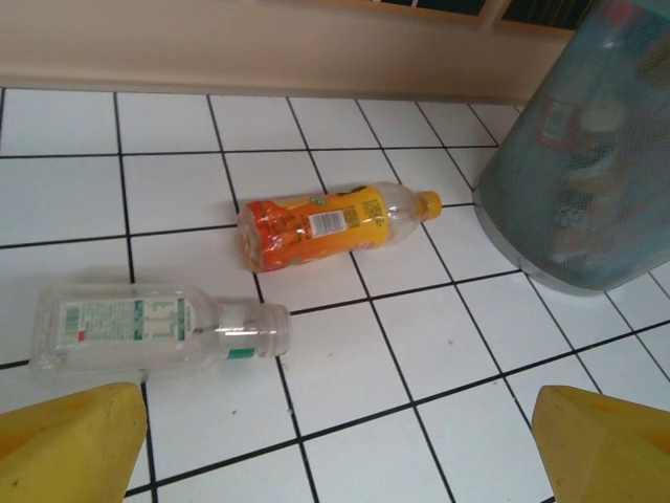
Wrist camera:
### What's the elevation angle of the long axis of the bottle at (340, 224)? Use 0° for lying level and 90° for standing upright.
0°

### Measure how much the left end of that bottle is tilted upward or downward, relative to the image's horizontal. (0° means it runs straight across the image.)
Downward by 12°

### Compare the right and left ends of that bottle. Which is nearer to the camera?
The left end

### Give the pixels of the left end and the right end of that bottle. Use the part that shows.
(241, 245) and (441, 204)

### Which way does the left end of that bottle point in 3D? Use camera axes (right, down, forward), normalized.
(-0.87, 0.20, -0.45)

